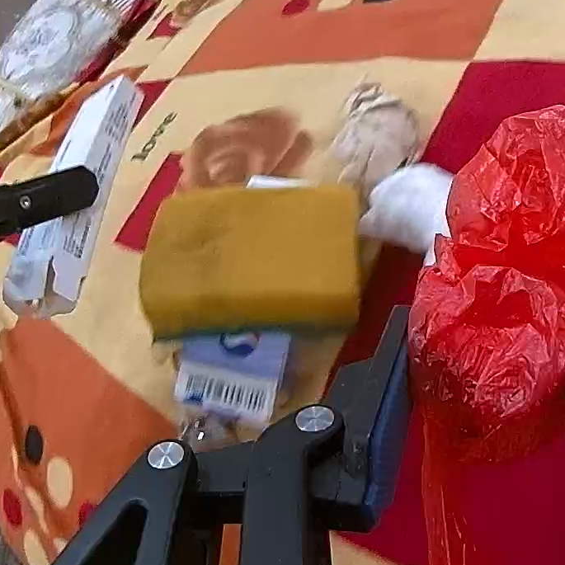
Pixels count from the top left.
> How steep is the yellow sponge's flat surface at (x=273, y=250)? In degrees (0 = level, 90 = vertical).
23 degrees
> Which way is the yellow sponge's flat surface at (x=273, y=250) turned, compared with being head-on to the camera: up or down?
up
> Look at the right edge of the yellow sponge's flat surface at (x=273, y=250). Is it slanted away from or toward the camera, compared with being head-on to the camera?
toward the camera
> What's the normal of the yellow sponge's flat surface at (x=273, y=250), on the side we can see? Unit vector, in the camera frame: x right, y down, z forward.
(-0.17, -0.48, -0.86)
